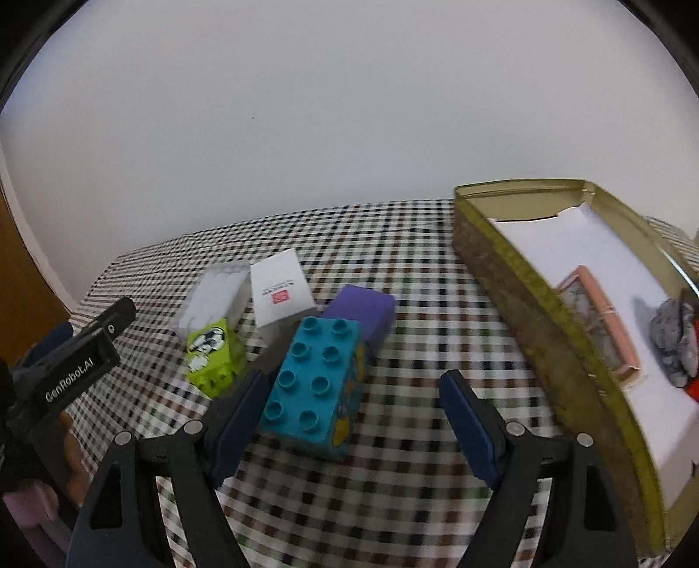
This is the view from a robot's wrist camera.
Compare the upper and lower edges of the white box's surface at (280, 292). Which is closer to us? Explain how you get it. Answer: Normal (right, down, forward): [-0.19, -0.73, -0.65]
Result: the lower edge
